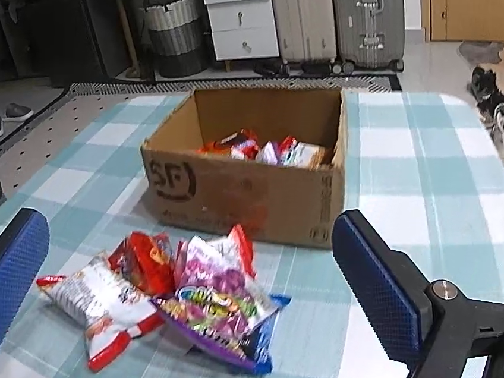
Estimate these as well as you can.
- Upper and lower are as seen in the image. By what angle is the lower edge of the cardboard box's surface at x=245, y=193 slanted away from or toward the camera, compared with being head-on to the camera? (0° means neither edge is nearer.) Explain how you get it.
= Normal (right, down, forward): [-0.31, 0.61, -0.73]
Result: 41° away
